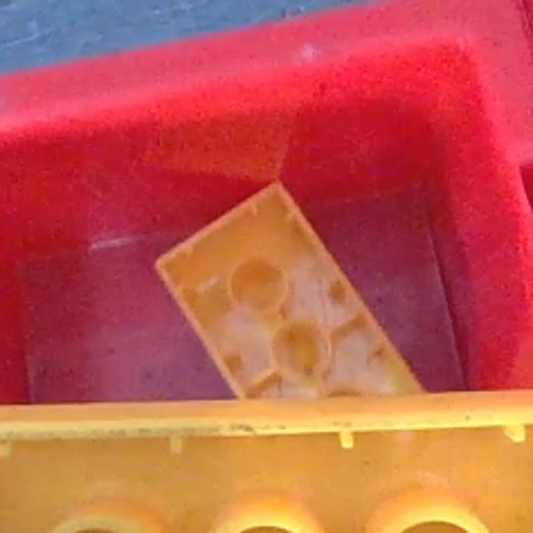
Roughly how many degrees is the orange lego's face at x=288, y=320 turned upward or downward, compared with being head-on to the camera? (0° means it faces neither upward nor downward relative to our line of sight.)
2 deg up.
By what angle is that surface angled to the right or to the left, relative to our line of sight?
2 deg left.
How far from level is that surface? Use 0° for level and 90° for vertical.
6 deg.
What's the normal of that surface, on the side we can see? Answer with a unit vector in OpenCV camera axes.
[-0.05, -0.10, -0.99]
